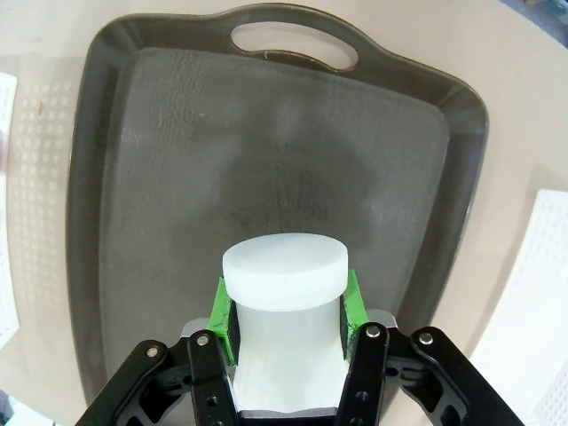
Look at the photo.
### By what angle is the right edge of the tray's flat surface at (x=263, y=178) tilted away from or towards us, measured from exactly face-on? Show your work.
Normal (right, down, forward): (0.00, 0.22, -0.97)
Result: 4° towards

